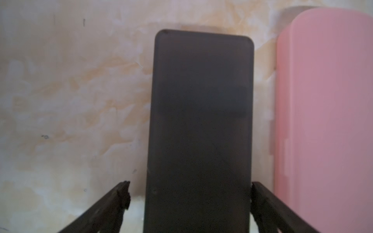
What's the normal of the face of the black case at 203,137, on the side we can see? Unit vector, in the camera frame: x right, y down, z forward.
(0.02, -0.04, -1.00)
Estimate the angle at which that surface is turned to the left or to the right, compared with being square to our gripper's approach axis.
To the right by 2°.
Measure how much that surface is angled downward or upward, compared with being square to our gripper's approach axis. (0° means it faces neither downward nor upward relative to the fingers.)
Upward by 29°.
